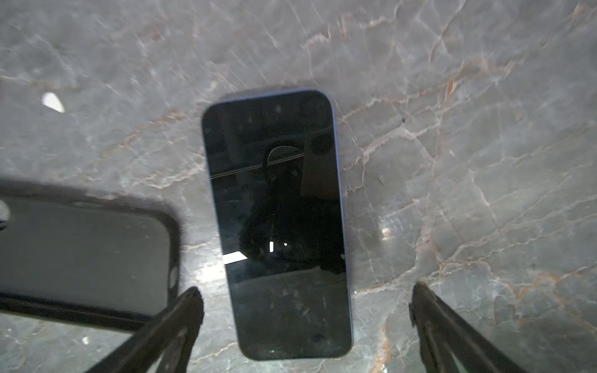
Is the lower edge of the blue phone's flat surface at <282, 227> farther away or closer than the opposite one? Farther away.
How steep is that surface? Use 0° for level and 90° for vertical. 1 degree.
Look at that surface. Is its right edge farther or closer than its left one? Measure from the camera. Closer.
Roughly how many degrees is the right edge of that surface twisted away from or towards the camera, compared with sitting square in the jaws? Towards by 3 degrees.
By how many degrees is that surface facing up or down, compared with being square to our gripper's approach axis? Up by 18 degrees.
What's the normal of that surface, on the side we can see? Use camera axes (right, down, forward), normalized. x=-0.08, y=0.18, z=-0.98
